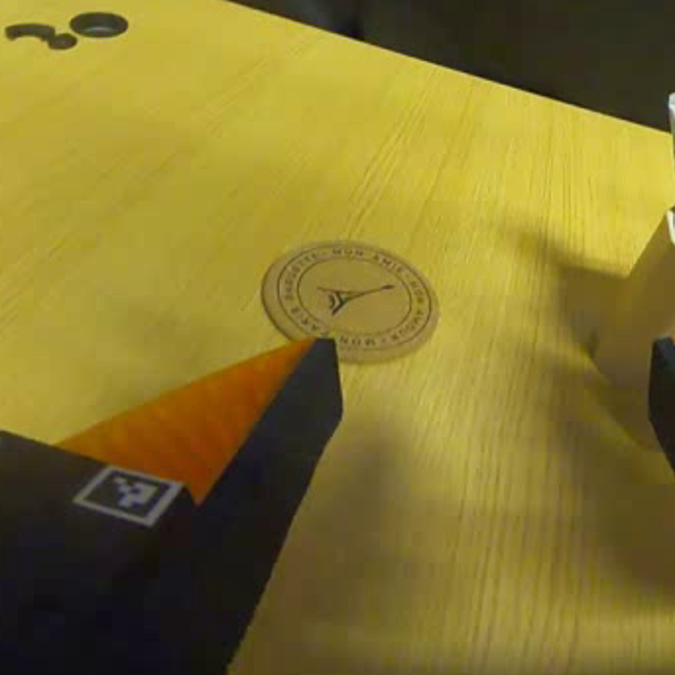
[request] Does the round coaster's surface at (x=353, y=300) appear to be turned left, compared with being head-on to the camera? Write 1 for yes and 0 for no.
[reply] 0
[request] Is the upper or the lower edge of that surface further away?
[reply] upper
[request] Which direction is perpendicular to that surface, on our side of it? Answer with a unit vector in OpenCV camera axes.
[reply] [0.16, -0.58, -0.80]
